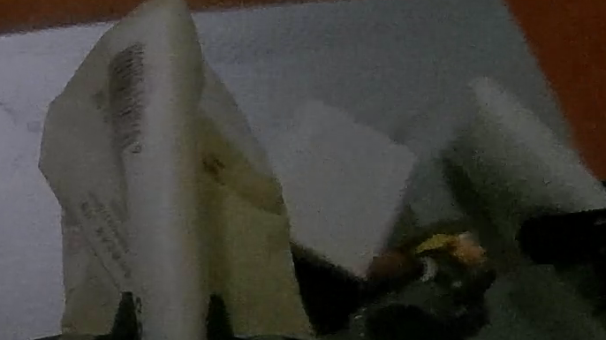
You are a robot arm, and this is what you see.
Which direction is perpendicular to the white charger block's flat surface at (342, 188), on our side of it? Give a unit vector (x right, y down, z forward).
[0.19, -0.49, -0.85]
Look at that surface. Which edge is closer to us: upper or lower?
the lower edge
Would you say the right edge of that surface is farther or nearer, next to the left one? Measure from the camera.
farther
